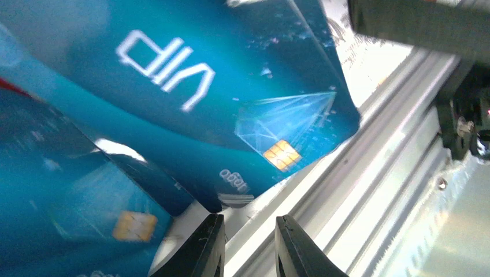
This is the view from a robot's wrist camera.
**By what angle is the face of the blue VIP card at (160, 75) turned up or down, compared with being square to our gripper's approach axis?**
5° up.

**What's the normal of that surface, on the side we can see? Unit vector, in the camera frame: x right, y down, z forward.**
(0.31, 0.33, -0.89)

